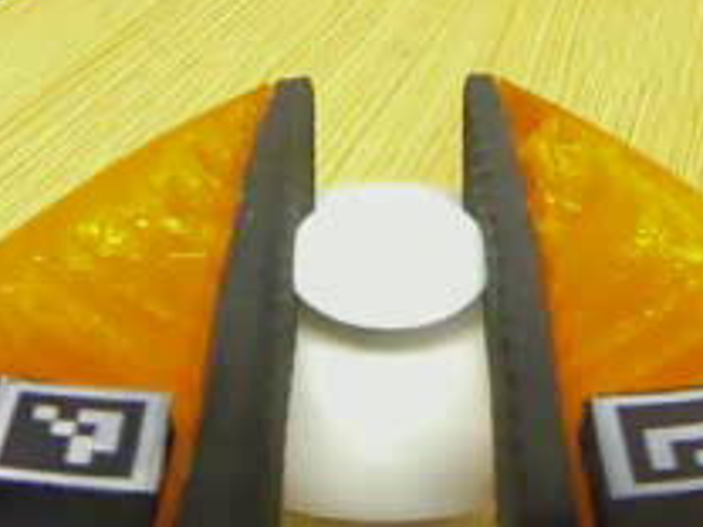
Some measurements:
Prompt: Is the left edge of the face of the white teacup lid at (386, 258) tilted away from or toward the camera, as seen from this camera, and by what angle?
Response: Toward the camera by 1 degree.

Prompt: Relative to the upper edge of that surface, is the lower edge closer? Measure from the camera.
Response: Yep.

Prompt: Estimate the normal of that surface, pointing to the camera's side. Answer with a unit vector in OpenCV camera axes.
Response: x=0.00, y=-0.66, z=-0.75

